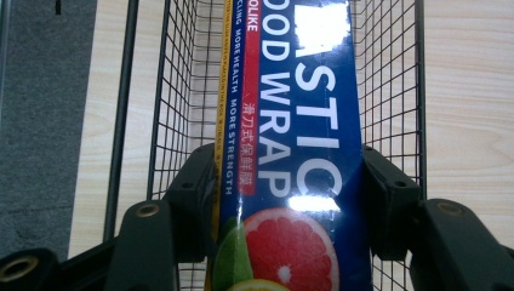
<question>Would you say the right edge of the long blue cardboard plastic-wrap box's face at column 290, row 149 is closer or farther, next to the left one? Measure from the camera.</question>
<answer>farther</answer>
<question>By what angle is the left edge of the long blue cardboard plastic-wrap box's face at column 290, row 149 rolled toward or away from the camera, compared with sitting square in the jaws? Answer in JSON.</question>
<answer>{"direction": "toward", "degrees": 5}</answer>
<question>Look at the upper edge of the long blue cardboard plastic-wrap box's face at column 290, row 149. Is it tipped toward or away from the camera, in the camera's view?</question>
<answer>away</answer>
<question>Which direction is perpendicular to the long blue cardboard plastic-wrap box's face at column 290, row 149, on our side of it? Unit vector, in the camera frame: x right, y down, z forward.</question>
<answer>[0.08, -0.26, -0.96]</answer>
